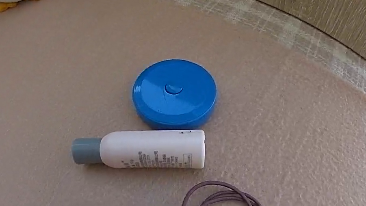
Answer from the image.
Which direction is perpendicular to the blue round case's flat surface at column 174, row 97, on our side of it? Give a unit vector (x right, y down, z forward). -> x=-0.03, y=-0.54, z=-0.84
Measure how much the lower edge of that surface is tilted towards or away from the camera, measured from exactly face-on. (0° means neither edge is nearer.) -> 34° towards
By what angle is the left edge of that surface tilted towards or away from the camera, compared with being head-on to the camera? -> 4° away
